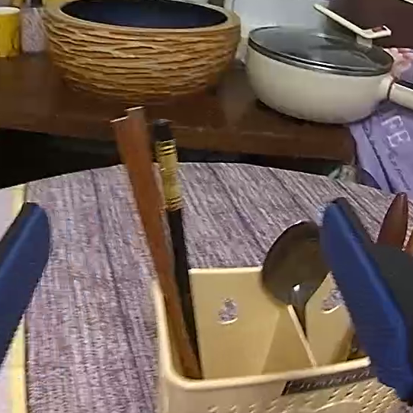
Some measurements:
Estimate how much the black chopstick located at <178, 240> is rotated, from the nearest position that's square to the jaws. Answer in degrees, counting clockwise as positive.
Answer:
-7
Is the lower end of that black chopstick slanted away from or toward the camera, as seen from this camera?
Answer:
away from the camera
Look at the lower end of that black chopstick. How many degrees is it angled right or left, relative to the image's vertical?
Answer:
right by 8 deg
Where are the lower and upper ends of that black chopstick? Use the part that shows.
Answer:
<195, 361> and <162, 119>
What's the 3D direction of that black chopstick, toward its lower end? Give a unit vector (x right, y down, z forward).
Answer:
x=0.11, y=0.95, z=0.31
